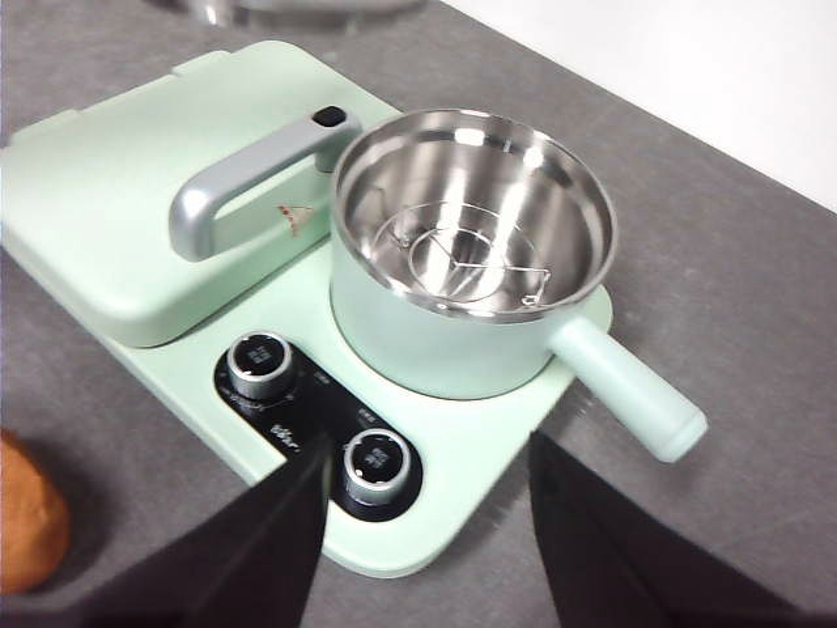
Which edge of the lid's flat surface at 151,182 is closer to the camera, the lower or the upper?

lower

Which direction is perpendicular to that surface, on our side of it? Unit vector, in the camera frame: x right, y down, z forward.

(0.14, -0.58, -0.80)

